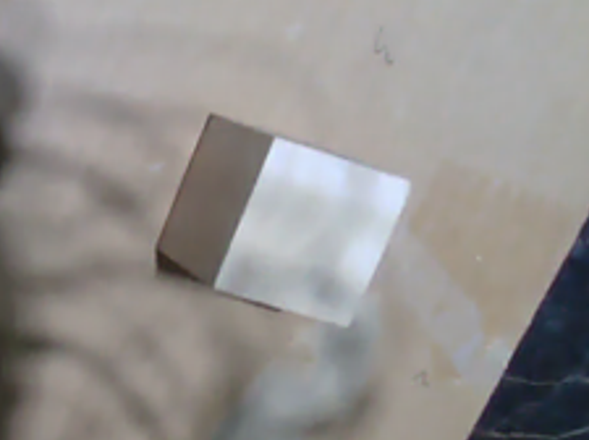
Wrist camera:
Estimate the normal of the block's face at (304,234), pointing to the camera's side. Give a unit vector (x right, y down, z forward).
[0.44, 0.24, -0.87]
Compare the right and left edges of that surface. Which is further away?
the right edge
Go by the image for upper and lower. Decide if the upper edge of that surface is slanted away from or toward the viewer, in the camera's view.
toward the viewer
